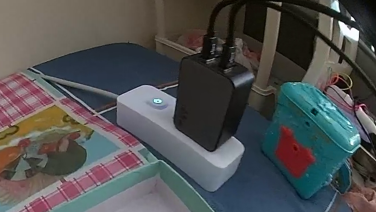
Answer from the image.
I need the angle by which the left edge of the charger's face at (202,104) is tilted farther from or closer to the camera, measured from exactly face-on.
farther from the camera by 32°
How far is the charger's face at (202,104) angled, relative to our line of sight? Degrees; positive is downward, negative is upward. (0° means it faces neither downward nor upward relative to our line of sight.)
23
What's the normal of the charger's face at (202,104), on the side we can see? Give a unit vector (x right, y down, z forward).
(-0.53, 0.35, -0.77)
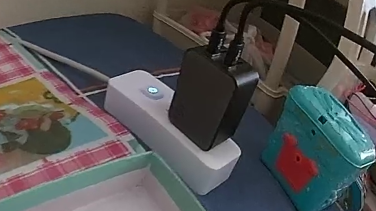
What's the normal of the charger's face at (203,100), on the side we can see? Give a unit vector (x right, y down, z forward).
(-0.55, 0.29, -0.78)
